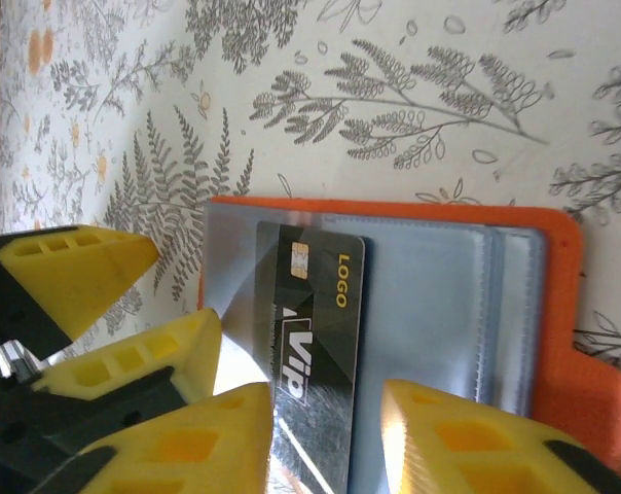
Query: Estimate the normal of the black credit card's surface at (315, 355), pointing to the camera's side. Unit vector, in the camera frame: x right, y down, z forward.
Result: (-0.72, 0.06, -0.69)
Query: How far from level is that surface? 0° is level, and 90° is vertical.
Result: 3°.
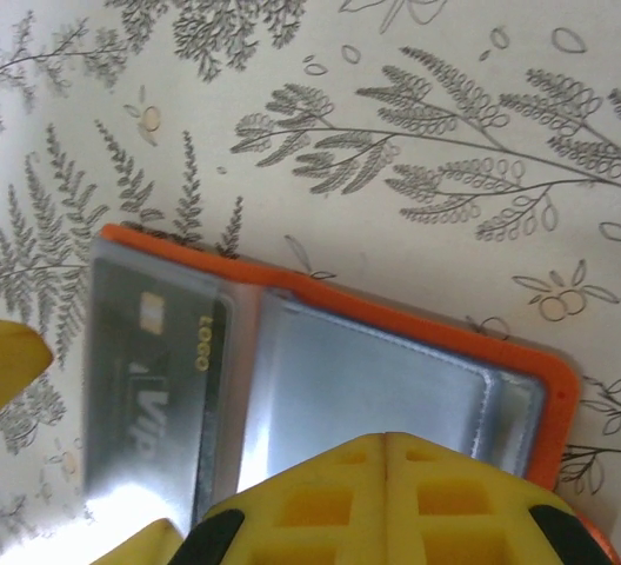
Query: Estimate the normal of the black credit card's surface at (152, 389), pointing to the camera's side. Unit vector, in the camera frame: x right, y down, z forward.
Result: (-0.59, 0.14, -0.80)
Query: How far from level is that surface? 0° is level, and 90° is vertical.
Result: 1°.
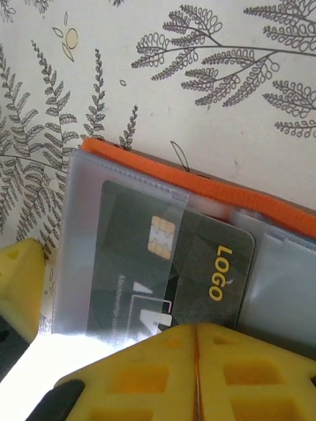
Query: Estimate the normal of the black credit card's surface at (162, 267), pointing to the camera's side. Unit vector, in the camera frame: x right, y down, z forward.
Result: (-0.66, 0.11, -0.75)
